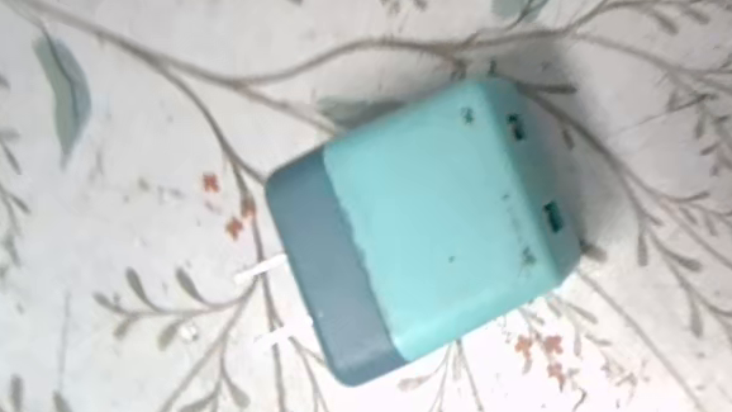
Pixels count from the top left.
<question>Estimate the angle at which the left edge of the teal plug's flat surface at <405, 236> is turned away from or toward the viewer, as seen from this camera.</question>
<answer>away by 21°</answer>
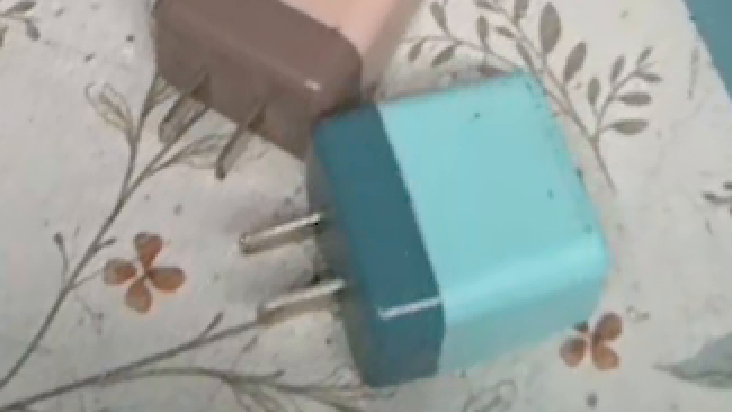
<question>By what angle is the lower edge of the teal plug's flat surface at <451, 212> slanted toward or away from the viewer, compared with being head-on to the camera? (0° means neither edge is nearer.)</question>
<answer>toward by 28°</answer>
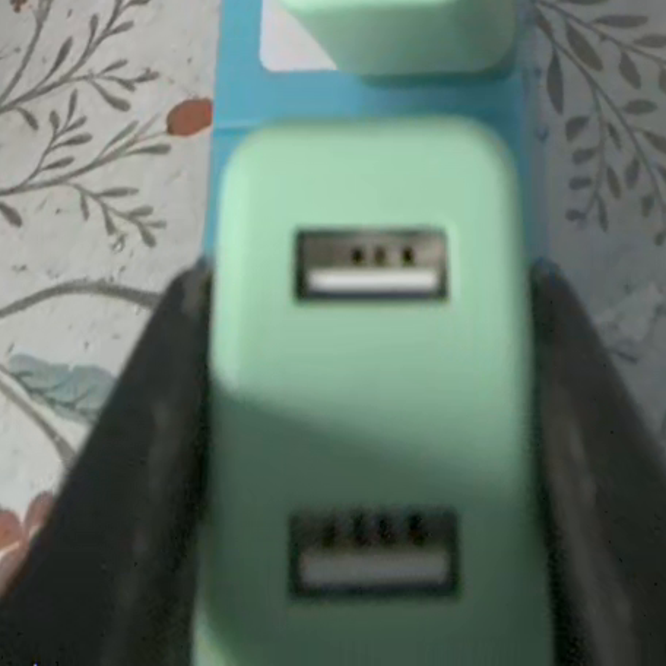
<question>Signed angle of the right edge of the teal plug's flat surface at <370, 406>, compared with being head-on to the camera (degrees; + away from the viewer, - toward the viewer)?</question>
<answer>-2</answer>
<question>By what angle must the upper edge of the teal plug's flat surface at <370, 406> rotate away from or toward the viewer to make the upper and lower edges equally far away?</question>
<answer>turn it away from the viewer by 6°</answer>
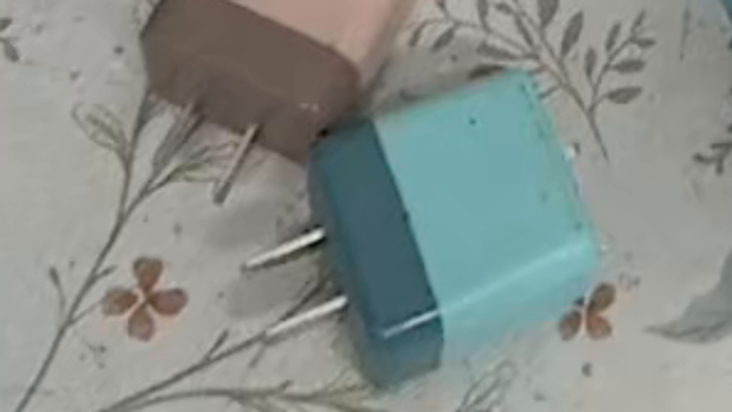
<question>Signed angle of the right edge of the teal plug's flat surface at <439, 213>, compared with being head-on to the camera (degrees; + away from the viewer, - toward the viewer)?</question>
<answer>3</answer>
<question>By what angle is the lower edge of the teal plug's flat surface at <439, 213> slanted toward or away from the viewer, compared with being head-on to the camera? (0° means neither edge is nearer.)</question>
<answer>toward by 20°</answer>
